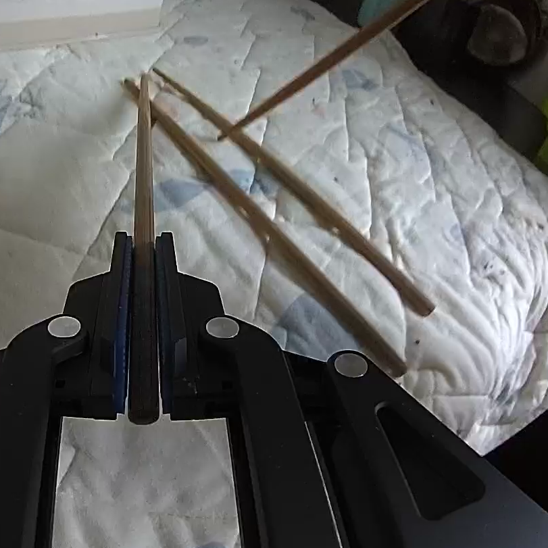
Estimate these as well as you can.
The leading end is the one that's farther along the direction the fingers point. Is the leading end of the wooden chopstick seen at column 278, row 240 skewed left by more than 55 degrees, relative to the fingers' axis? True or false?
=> false
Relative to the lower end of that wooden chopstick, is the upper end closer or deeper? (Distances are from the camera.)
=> deeper
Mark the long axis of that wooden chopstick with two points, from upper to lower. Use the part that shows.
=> column 149, row 105 and column 402, row 374
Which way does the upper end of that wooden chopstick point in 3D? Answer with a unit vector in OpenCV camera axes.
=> x=-0.65, y=-0.73, z=0.23
